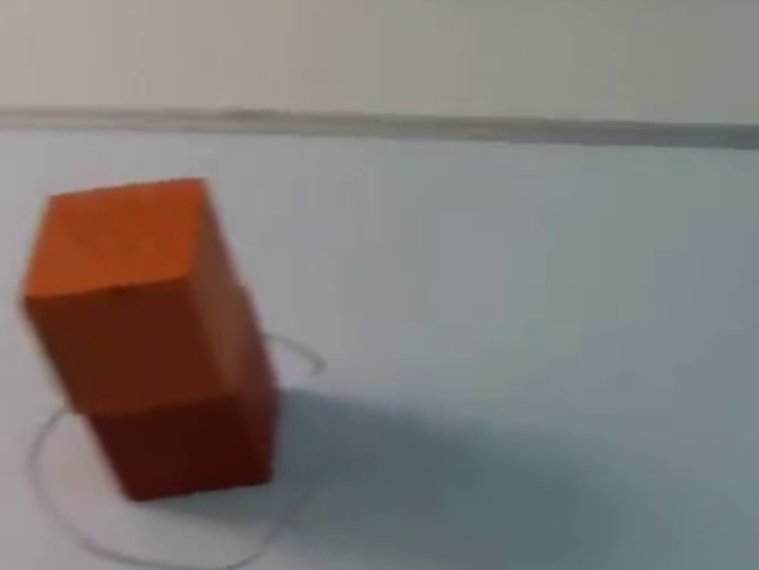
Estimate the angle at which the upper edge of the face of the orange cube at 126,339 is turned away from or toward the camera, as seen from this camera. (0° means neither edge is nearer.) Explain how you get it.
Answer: Normal (right, down, forward): [0.07, 0.65, -0.76]
Result: 43 degrees toward
